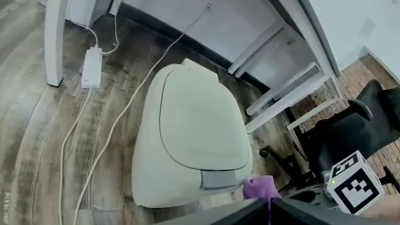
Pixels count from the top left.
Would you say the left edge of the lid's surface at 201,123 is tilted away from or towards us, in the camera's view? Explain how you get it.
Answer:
Normal (right, down, forward): [0.47, -0.58, -0.66]
Result: Towards.
